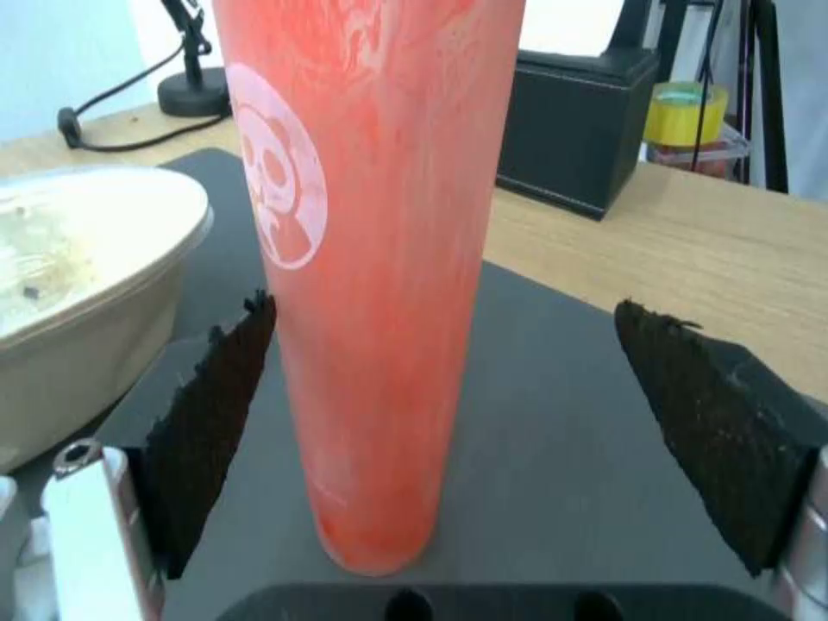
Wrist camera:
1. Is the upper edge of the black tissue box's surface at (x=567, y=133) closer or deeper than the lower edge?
closer
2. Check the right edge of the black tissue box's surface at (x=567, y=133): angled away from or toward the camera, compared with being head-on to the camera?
toward
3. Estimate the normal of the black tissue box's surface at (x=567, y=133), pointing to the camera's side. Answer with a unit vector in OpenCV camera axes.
(-0.57, 0.44, -0.70)
